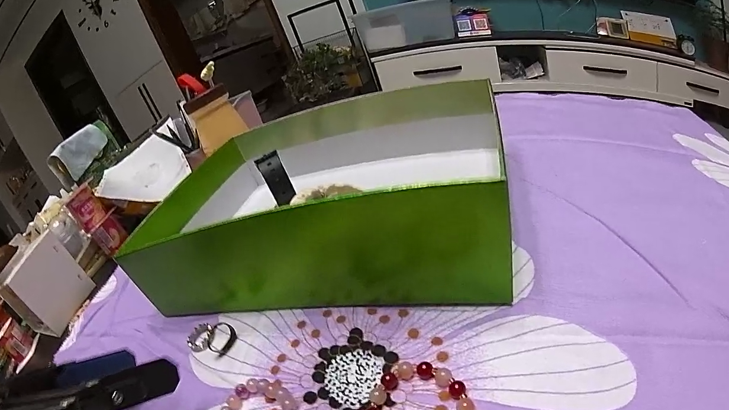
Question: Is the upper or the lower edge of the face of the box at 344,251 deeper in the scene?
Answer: lower

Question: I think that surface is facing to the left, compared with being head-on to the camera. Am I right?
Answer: yes

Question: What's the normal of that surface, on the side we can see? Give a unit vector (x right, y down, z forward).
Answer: [-0.23, 0.55, -0.80]

